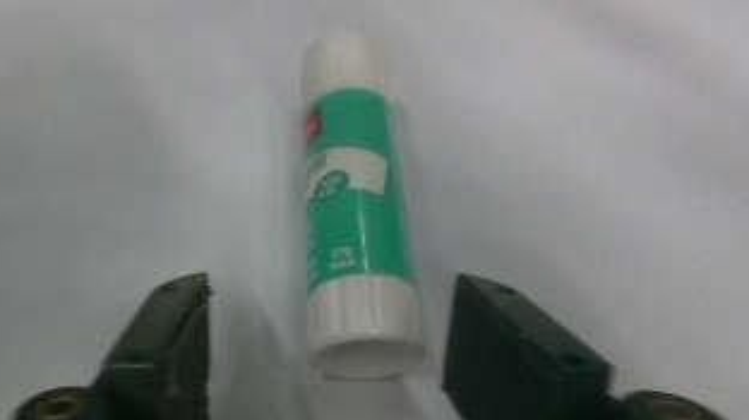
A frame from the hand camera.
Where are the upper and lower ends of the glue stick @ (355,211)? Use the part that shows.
(337,32) and (371,378)
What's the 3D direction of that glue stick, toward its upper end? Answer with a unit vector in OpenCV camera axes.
(-0.11, -0.80, 0.59)
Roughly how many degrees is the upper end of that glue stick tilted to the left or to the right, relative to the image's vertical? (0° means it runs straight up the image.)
6 degrees left.
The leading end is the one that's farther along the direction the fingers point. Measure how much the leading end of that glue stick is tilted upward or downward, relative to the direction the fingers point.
43 degrees up.
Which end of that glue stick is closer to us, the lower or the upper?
Lower.
